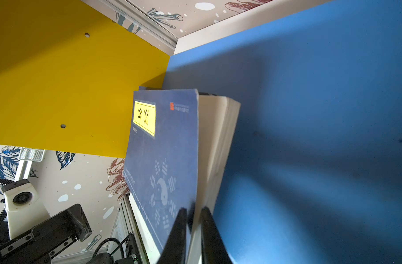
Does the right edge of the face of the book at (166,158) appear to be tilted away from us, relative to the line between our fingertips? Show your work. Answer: Normal (right, down, forward): x=-0.79, y=-0.06, z=-0.61
Line between the fingertips: x=1.00, y=0.00, z=0.06
Result: nope
